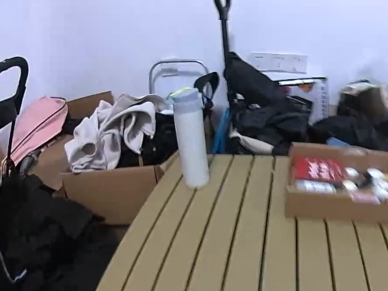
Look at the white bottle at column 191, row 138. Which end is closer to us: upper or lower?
the upper end
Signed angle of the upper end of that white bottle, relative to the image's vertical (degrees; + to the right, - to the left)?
-7
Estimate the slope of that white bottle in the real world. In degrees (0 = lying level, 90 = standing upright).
90 degrees
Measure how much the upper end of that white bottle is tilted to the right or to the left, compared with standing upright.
0 degrees
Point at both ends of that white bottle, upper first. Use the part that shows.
column 185, row 88 and column 198, row 188
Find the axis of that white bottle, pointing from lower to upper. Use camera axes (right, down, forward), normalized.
(-0.14, -0.90, -0.40)
